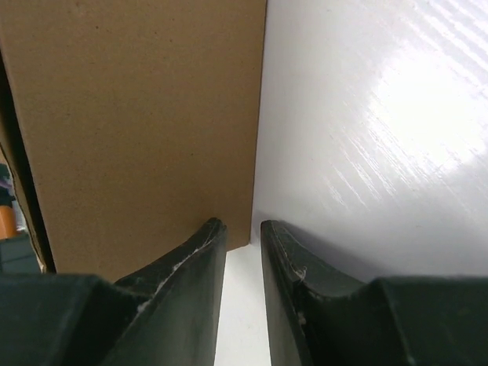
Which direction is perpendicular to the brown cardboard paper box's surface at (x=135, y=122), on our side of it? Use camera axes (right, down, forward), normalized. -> [0.56, 0.39, -0.73]
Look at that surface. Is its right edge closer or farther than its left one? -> farther
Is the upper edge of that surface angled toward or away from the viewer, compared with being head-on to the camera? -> toward the viewer
